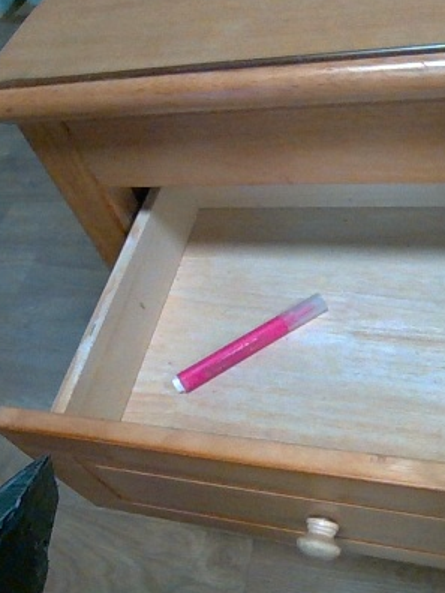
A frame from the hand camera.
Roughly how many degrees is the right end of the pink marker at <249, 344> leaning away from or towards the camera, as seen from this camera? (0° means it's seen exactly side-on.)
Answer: 6 degrees away
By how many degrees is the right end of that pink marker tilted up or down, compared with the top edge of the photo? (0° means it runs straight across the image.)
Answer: 30 degrees up
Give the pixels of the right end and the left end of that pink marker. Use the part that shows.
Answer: <323, 300> and <174, 387>
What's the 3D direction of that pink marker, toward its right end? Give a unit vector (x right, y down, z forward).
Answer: (0.86, -0.49, 0.10)
